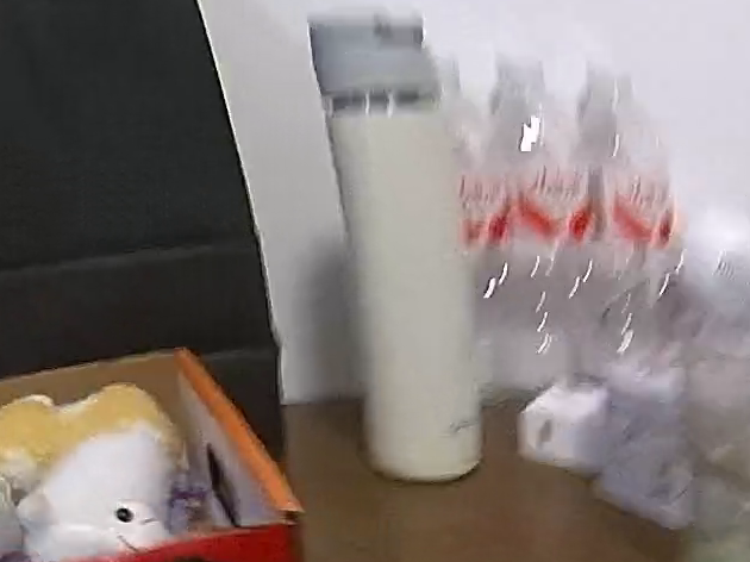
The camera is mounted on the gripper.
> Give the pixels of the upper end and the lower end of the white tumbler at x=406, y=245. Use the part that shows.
x=359, y=16 and x=426, y=480
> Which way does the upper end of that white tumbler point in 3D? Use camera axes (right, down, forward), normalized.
(-0.08, -0.98, -0.16)
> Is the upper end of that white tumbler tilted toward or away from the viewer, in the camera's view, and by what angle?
Toward the viewer by 8 degrees
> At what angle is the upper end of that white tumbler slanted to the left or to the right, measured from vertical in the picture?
To the left by 8 degrees
